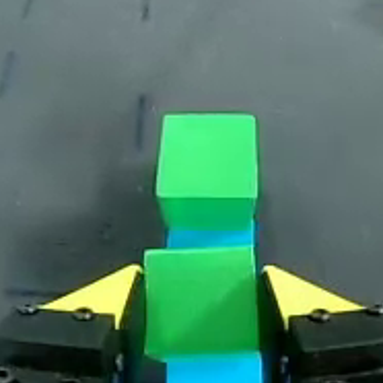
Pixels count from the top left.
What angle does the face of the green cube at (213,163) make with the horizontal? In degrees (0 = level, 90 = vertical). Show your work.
Normal (right, down, forward): x=-0.05, y=-0.42, z=-0.91
Up: x=-0.05, y=-0.43, z=-0.90
Result: 1°.
